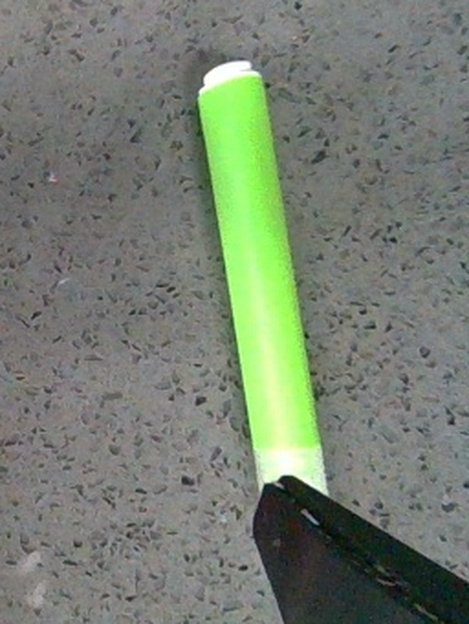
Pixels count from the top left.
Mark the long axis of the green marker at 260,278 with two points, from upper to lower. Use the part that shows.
224,64 and 296,492

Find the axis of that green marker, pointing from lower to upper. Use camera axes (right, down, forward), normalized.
(-0.15, -0.99, 0.02)

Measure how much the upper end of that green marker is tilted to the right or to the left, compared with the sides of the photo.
to the left by 10°

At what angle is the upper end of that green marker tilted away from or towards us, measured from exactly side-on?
away from us by 4°

